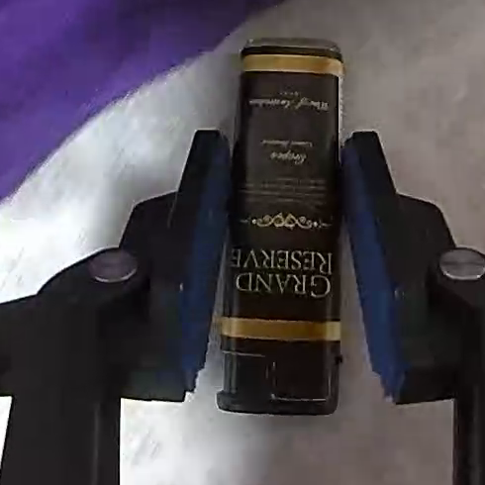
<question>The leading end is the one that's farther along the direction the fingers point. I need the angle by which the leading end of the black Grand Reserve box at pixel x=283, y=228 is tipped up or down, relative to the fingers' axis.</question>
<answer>Up by 45 degrees</answer>
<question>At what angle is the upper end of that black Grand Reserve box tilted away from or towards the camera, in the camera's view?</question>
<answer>Away from the camera by 9 degrees</answer>
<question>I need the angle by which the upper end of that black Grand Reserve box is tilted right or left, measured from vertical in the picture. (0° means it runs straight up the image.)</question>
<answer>Right by 3 degrees</answer>
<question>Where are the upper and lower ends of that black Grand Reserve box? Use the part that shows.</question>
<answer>x=291, y=39 and x=274, y=415</answer>
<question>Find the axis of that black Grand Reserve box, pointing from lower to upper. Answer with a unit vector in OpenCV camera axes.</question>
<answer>(0.07, -0.99, 0.12)</answer>
